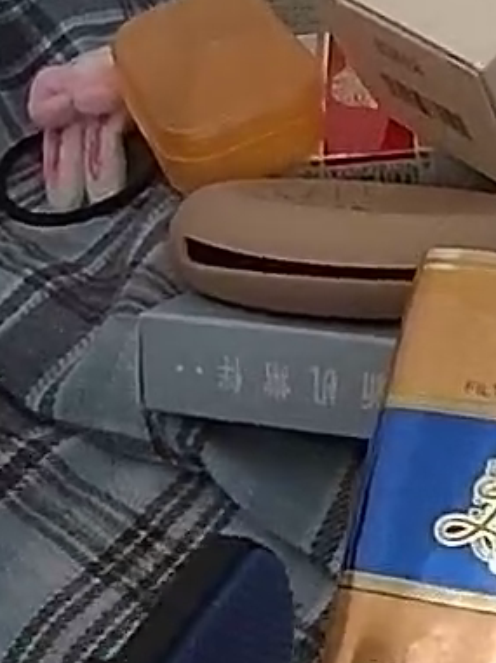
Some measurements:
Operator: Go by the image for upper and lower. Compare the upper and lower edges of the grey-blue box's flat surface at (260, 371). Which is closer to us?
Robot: Upper
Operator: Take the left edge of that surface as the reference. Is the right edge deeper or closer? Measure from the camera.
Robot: Closer
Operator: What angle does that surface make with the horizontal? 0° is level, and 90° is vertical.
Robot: 58 deg
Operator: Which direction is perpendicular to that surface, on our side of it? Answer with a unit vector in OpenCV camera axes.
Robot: x=-0.37, y=0.24, z=-0.90
